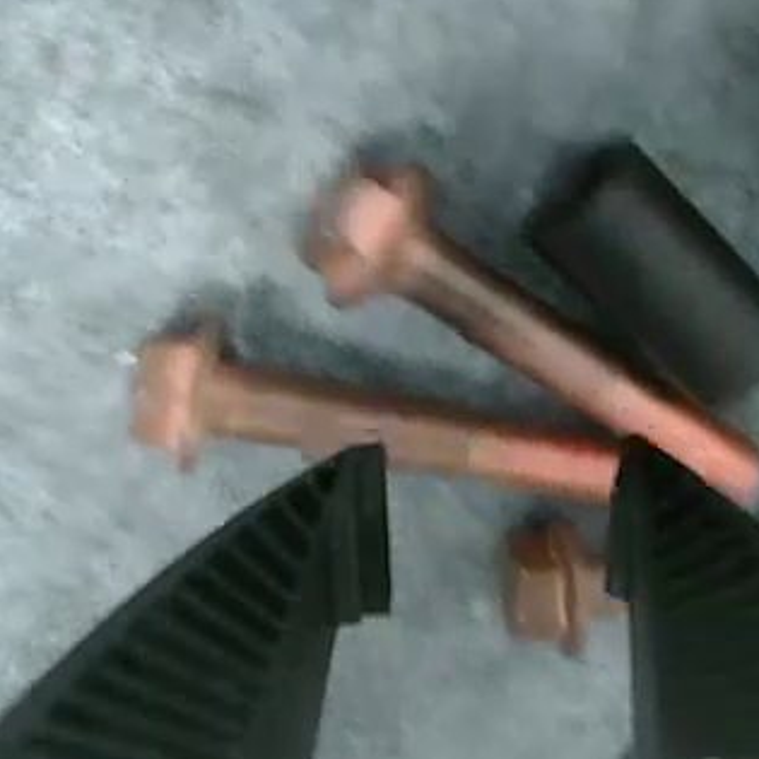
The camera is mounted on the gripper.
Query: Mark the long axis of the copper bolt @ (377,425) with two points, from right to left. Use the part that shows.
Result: (614,470) and (134,379)
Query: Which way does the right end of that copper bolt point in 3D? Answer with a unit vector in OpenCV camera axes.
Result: [0.95, 0.19, 0.23]
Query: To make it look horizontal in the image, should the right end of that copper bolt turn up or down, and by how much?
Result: Turn it up by 11°.
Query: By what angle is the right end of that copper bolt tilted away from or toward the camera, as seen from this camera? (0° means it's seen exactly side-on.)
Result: Away from the camera by 14°.
